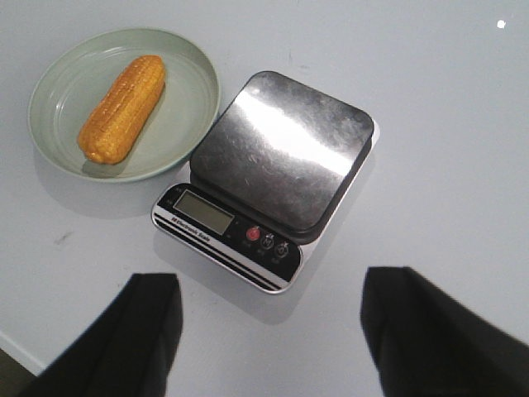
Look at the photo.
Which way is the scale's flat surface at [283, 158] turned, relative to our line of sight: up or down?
Up
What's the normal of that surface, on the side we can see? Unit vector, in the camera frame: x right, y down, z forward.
(-0.03, -0.41, -0.91)
